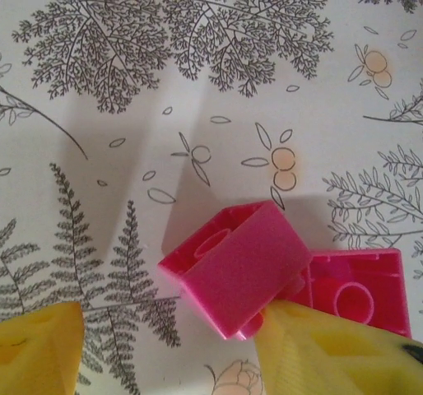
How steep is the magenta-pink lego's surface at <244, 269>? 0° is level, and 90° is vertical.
3 degrees.
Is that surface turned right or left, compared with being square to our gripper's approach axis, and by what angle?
Right by 9 degrees.
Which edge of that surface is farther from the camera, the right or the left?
The right edge.
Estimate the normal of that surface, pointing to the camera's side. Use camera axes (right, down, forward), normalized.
[0.27, -0.18, -0.95]
